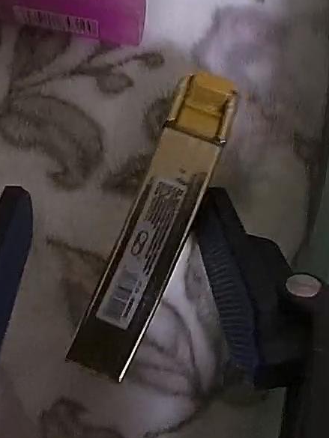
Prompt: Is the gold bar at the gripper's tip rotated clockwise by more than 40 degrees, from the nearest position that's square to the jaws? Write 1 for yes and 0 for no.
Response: 0

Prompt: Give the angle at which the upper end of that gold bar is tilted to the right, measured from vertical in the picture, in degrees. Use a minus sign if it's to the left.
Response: 23

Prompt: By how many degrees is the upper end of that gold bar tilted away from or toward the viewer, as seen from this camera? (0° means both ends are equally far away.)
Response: 3 degrees toward

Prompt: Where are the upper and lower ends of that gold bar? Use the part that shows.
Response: (x=215, y=75) and (x=91, y=372)

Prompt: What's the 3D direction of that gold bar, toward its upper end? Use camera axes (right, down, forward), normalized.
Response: (0.37, -0.93, -0.03)

